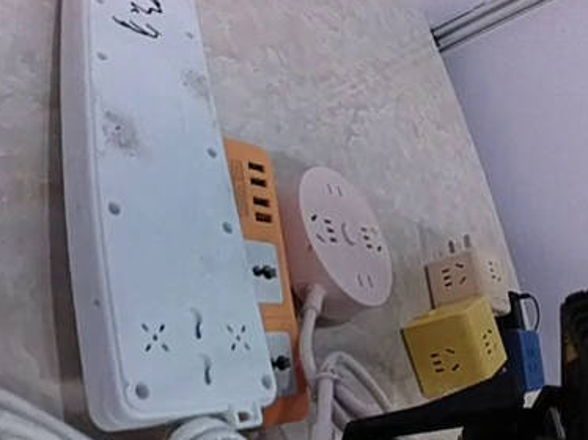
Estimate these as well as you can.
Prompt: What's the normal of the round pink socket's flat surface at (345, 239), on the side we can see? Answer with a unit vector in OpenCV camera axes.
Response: (0.73, -0.42, -0.53)

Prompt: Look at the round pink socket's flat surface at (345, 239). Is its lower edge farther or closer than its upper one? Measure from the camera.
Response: closer

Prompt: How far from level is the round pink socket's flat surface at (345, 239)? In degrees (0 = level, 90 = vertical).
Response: 6 degrees

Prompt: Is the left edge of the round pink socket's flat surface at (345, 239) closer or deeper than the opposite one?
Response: closer

